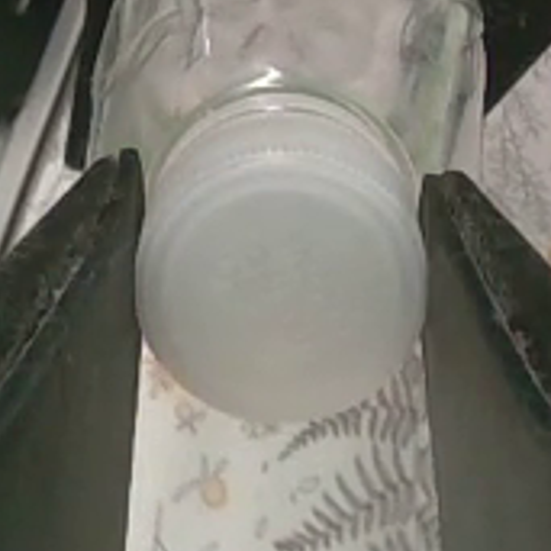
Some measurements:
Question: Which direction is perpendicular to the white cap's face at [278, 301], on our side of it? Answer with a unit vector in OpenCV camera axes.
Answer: x=0.04, y=0.38, z=-0.92

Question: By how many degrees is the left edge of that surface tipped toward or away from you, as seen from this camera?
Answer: 3 degrees toward

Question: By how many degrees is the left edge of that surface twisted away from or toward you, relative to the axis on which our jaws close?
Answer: 4 degrees toward

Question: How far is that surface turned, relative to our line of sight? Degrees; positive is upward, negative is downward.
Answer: -24

